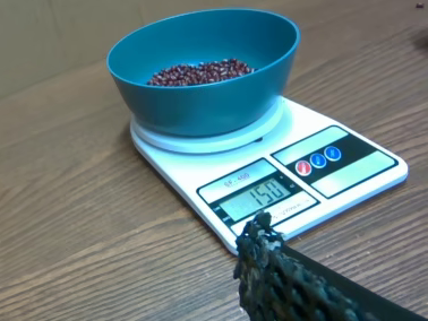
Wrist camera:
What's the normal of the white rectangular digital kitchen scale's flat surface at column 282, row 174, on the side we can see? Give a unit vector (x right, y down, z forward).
(0.01, -0.70, -0.71)
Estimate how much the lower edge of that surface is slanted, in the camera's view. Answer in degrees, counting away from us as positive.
-43
